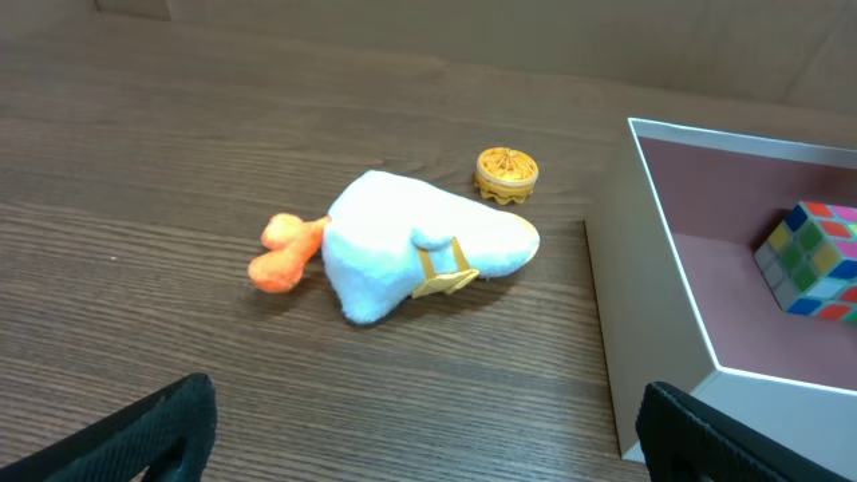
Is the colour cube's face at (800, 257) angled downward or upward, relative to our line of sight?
up
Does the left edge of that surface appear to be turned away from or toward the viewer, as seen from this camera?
away
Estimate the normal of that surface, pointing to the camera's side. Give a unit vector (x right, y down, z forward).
(-0.99, -0.17, 0.03)
